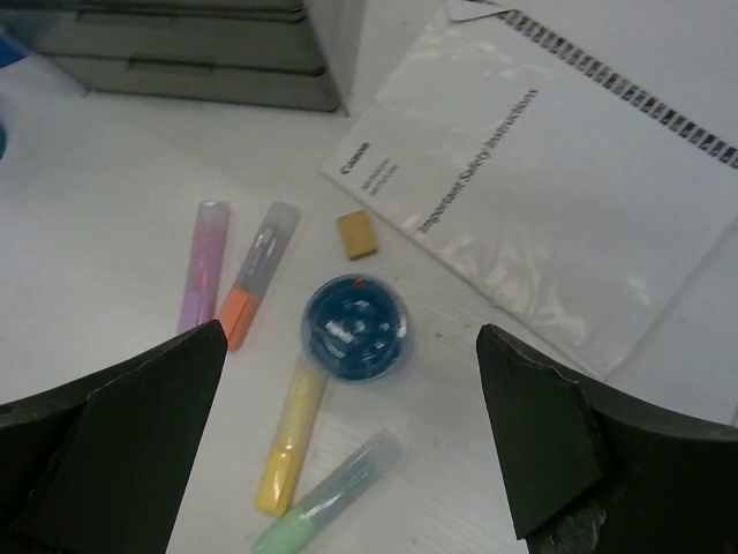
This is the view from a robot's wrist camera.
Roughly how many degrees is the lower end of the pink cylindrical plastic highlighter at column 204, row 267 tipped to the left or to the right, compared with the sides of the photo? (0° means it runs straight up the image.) 9° to the left.
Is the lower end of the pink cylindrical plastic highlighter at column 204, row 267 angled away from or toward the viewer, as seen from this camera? Toward the viewer.
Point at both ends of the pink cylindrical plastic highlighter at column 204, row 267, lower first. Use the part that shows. column 194, row 333 and column 215, row 200
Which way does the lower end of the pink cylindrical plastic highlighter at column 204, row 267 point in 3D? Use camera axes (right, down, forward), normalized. [-0.08, 0.97, -0.21]
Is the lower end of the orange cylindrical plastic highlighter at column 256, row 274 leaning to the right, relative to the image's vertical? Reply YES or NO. NO
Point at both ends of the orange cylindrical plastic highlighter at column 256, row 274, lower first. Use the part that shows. column 221, row 346 and column 289, row 204
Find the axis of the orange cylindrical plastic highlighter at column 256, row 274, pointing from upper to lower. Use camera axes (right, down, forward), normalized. [-0.38, 0.90, -0.23]
